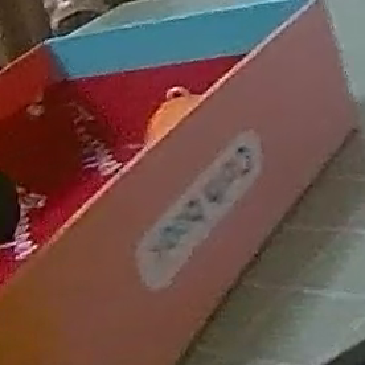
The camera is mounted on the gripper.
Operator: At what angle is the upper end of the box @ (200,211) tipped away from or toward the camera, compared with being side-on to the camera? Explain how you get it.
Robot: Ends: upper (263,141); lower (140,281)
Axis, lower to upper (right, down, forward): [0.52, -0.51, 0.69]
Result: 44° away.
